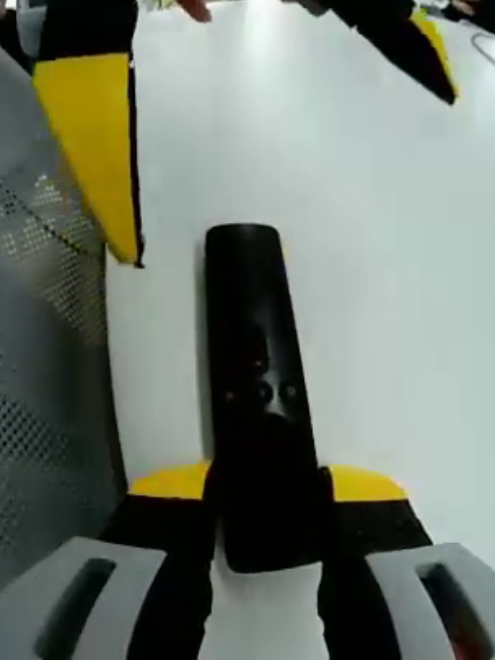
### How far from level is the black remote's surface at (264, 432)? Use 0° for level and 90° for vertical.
2 deg.

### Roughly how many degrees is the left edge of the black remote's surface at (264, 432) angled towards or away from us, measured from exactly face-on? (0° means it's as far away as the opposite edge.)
0 deg.

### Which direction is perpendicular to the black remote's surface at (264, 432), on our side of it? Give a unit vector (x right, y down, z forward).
x=-0.04, y=-0.37, z=-0.93

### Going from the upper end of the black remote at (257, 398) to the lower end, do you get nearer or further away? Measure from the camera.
Nearer.

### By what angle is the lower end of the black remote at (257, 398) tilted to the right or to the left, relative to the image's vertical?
To the right by 6 deg.

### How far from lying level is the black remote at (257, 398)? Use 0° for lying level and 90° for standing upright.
1 deg.

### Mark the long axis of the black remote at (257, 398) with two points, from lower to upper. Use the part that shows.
(277, 569) and (240, 224)

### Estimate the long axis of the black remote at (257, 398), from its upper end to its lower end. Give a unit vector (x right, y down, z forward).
x=0.09, y=0.92, z=-0.39

